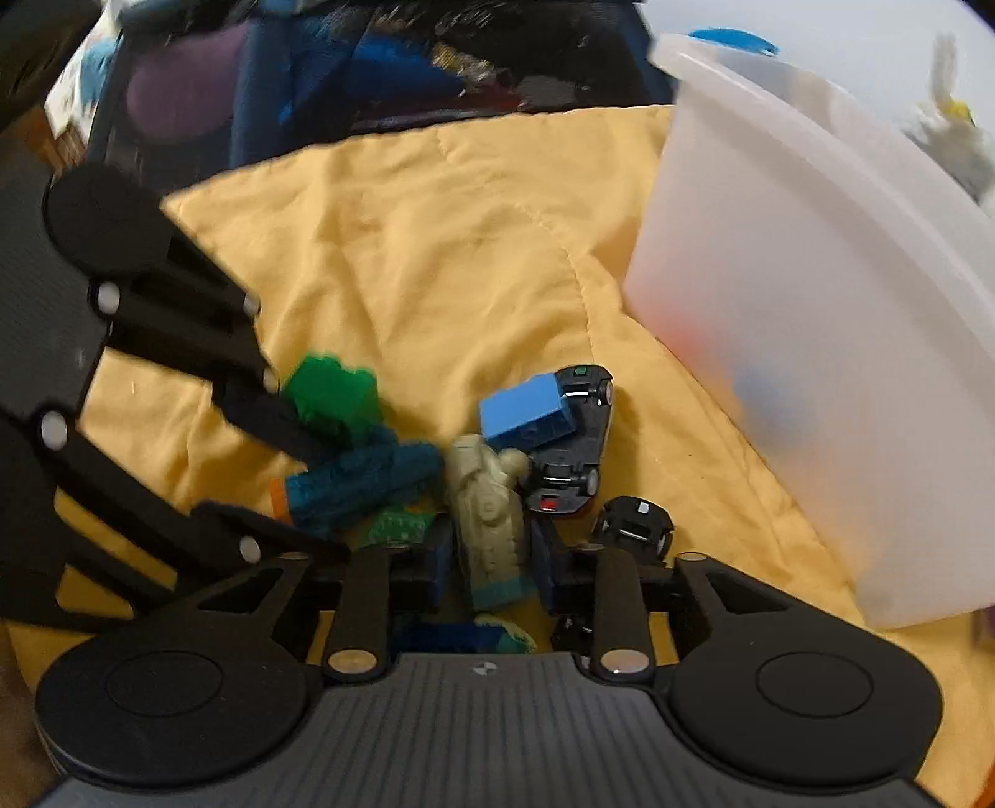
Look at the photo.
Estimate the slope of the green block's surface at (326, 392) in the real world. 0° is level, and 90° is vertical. 7 deg.
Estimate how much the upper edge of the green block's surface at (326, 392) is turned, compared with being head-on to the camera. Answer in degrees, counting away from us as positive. 37
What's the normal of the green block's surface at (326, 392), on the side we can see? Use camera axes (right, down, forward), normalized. (0.19, -0.57, -0.80)
